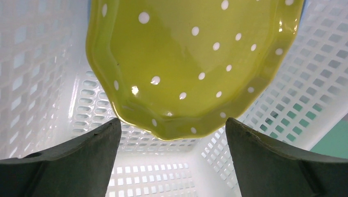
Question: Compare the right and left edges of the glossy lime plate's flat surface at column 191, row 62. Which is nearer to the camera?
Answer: Left.

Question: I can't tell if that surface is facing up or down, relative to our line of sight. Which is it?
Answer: Down.

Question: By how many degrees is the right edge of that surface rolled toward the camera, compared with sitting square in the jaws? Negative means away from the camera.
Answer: -26

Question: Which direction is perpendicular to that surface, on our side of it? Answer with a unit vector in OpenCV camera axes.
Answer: (0.44, 0.47, -0.77)

